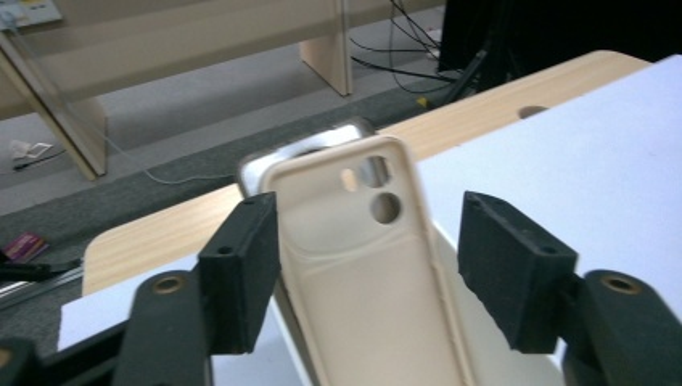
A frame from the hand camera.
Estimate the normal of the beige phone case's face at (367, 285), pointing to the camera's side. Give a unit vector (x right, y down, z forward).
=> (0.16, 0.00, -0.99)
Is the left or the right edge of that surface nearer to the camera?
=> Left.
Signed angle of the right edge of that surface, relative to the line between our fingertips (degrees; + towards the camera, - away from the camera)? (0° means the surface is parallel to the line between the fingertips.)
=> -9
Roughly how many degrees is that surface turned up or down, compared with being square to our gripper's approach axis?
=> 17 deg up.
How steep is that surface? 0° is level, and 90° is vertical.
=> 48 deg.
